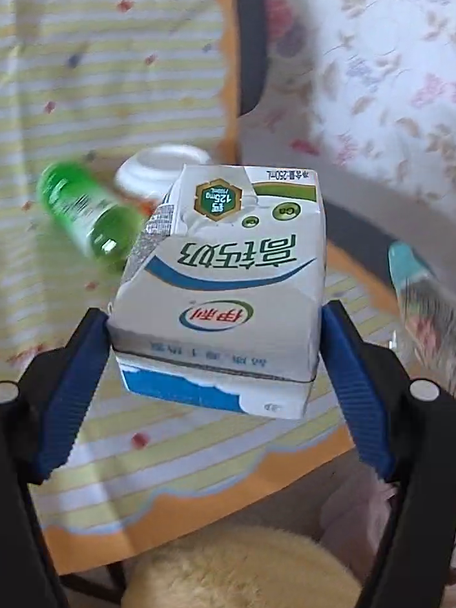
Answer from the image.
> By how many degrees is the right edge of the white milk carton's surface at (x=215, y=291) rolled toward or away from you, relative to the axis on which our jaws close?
toward me by 4 degrees
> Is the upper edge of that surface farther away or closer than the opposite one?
farther away
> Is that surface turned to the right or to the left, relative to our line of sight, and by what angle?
to the left by 6 degrees
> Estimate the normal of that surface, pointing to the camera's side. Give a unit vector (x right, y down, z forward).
[-0.04, -0.77, -0.63]
